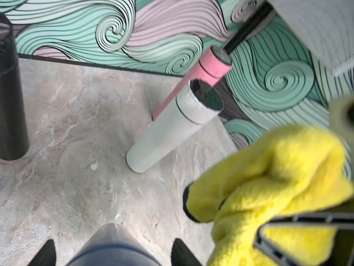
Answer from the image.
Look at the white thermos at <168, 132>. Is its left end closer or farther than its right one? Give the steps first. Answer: Ends: left <131, 168>; right <213, 88>
Axis, right to left (right, down, forward): [-0.59, 0.53, 0.61]
Result: farther
